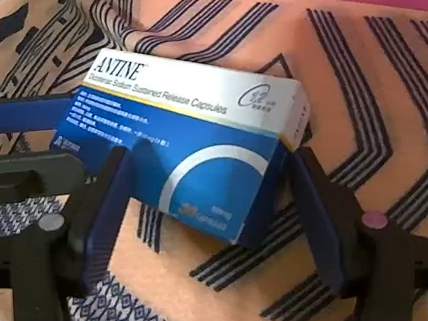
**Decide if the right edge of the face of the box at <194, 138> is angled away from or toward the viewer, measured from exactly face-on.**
toward

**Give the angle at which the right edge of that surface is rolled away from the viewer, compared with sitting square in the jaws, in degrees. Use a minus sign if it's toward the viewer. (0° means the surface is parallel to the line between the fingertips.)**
-26

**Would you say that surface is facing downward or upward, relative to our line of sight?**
up

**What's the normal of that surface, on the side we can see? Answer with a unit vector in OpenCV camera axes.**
(-0.42, -0.23, -0.88)

